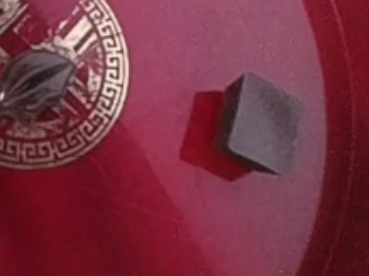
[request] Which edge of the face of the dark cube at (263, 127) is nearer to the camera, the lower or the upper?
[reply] lower
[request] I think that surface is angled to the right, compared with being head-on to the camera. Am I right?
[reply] yes
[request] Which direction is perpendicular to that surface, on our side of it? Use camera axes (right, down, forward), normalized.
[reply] (0.47, -0.12, -0.87)
